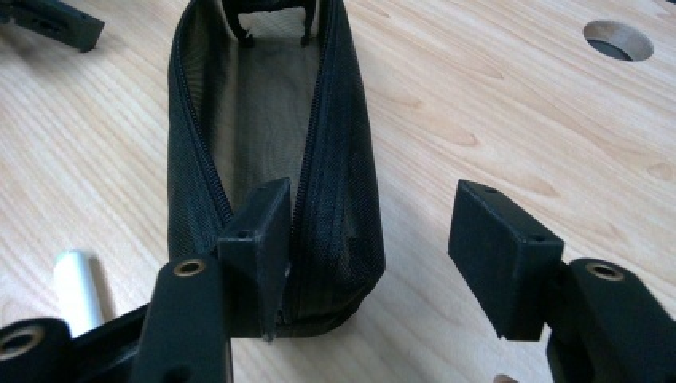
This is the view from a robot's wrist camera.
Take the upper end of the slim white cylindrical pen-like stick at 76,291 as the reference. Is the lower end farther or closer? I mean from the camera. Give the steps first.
Ends: lower 86,332; upper 66,251
Axis, upper to lower (right, down, forward): (0.55, 0.71, -0.44)
Result: closer
